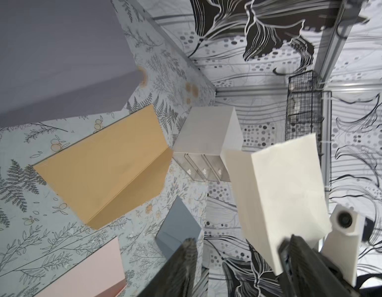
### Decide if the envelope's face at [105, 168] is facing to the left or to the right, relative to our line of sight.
To the right.

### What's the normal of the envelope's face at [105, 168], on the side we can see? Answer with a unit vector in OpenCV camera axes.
[0.84, 0.04, -0.54]

